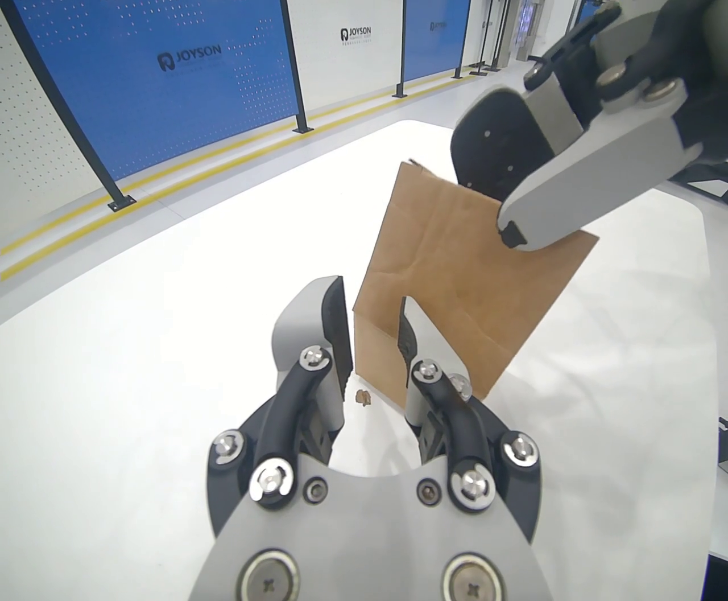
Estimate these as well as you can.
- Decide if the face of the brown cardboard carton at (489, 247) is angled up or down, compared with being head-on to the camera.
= down
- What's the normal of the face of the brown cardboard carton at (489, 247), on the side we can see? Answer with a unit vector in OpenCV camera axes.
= (-0.36, 0.32, -0.88)
